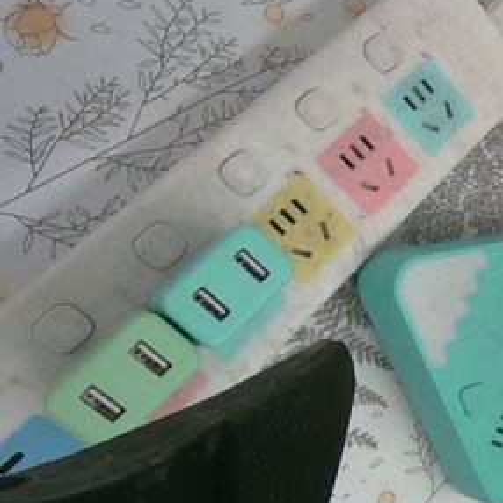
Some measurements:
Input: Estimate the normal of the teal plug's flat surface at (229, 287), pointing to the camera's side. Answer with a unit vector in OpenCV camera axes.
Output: [0.20, -0.08, -0.98]
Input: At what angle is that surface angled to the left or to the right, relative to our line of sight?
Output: Right by 10°
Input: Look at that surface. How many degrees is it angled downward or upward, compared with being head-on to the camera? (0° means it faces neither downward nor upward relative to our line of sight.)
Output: Up by 2°
